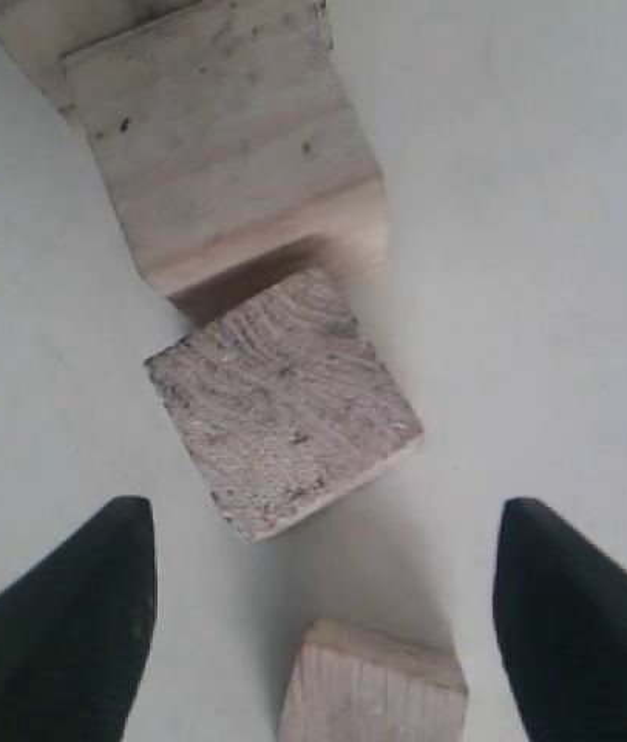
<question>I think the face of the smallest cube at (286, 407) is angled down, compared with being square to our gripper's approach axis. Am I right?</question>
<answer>No</answer>
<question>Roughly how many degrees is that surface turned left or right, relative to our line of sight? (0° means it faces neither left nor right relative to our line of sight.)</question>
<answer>9 degrees left</answer>
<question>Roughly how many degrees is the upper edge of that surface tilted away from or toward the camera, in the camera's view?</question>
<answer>7 degrees away from the camera</answer>
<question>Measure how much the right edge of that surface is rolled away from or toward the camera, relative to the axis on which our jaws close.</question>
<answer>7 degrees toward the camera</answer>
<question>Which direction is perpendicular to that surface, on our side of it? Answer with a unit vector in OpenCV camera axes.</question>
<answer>[-0.11, -0.16, -0.98]</answer>
